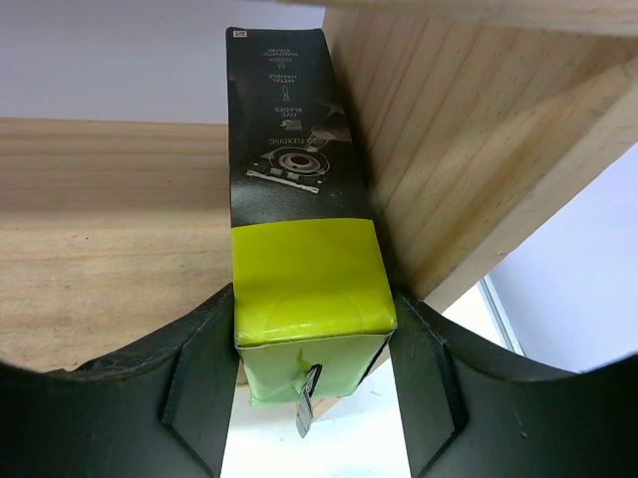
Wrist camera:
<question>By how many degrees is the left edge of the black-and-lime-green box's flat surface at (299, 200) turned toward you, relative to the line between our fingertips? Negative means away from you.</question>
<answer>5</answer>
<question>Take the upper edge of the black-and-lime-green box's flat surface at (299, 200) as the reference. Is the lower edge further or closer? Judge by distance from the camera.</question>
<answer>Closer</answer>
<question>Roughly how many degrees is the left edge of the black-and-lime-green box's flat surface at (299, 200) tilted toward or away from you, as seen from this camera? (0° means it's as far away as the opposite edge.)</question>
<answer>4° toward</answer>
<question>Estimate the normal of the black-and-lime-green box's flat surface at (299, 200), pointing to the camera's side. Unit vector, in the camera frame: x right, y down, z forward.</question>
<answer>(0.09, -0.53, -0.84)</answer>
